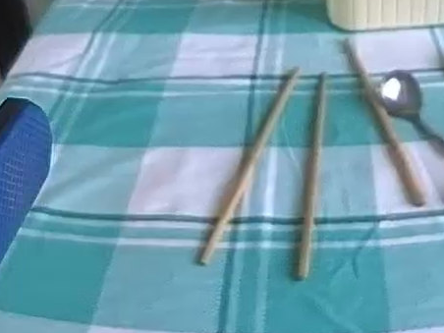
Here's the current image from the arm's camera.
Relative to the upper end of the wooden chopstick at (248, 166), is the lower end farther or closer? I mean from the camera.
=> closer
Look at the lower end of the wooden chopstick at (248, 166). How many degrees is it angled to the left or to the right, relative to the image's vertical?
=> to the left by 26 degrees
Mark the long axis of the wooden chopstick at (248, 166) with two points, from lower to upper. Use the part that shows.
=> (200, 264) and (295, 66)
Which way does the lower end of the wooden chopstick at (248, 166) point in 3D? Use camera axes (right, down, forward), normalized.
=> [-0.35, 0.66, -0.67]
